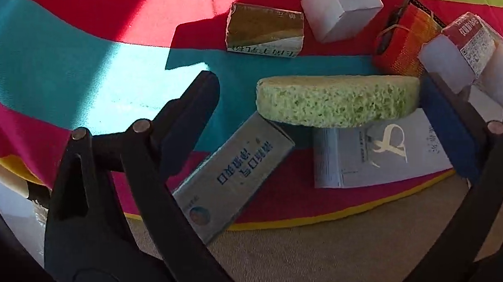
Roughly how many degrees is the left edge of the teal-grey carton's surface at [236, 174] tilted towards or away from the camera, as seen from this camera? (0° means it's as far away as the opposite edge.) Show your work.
Normal (right, down, forward): [0.12, -0.11, -0.99]
Result: 3 degrees towards the camera
